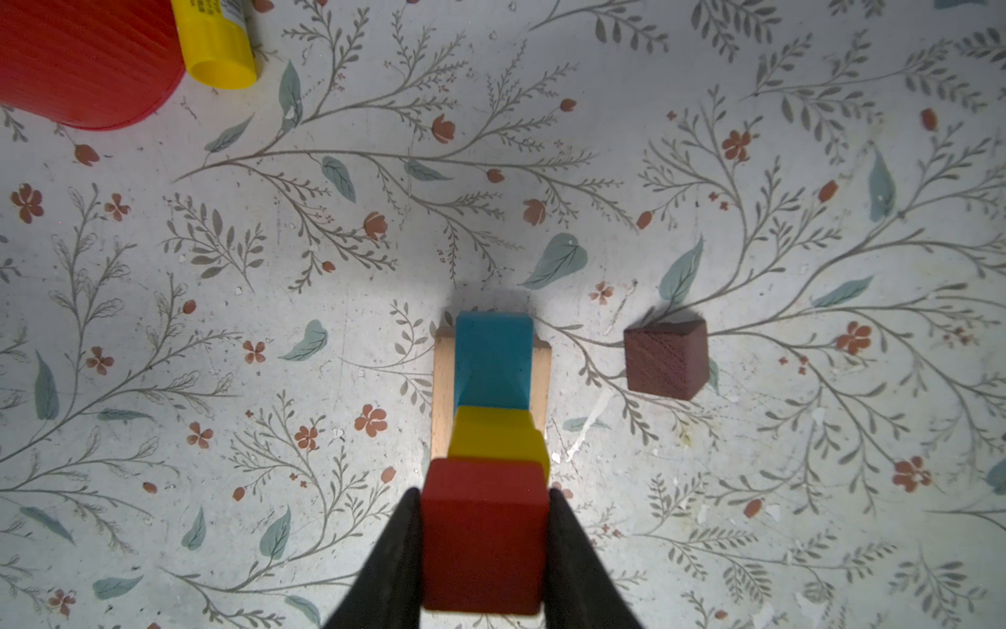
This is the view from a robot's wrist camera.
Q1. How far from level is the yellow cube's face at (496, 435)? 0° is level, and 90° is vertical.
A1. 86°

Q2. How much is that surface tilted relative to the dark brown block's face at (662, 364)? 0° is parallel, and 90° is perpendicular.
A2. 79°

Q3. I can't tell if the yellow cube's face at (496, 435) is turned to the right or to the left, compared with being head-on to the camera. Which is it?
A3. right

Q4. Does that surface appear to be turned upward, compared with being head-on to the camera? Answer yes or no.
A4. yes

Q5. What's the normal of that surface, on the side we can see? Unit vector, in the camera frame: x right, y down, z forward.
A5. [0.07, -0.99, -0.07]

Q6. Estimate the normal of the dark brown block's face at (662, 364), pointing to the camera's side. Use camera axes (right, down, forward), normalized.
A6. [-0.69, 0.19, -0.69]

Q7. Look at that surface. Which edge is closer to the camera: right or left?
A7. right

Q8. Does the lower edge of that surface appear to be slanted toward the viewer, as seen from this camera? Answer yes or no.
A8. no

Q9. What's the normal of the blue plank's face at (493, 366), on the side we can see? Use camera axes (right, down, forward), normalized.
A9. [0.03, 0.13, -0.99]

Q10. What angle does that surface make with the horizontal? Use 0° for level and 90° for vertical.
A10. 1°

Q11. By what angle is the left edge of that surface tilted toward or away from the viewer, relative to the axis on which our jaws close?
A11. away by 2°

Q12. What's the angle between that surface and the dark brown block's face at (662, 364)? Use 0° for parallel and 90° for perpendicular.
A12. 46°

